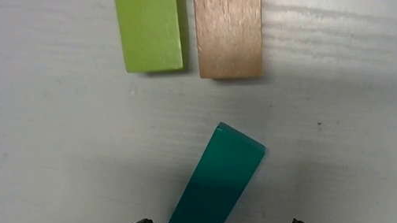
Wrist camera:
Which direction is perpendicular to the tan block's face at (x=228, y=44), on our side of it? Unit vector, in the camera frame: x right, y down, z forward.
x=-0.22, y=0.17, z=-0.96
